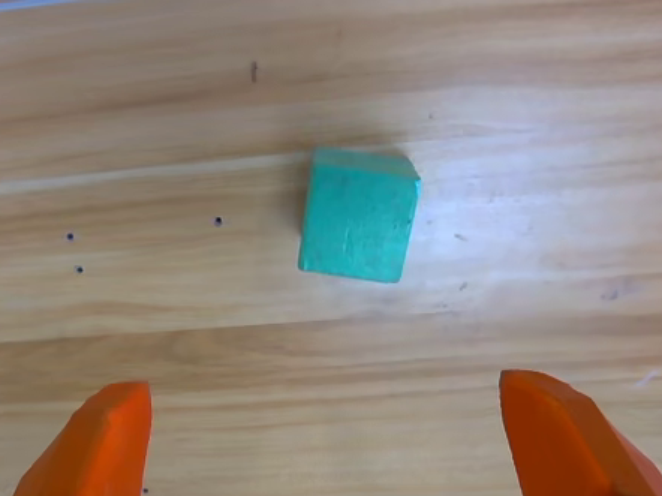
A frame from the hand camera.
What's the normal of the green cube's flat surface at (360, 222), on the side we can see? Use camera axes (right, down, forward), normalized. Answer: (0.00, 0.30, -0.95)
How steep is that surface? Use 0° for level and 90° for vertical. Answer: 1°.
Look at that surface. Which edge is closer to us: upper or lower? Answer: Upper.
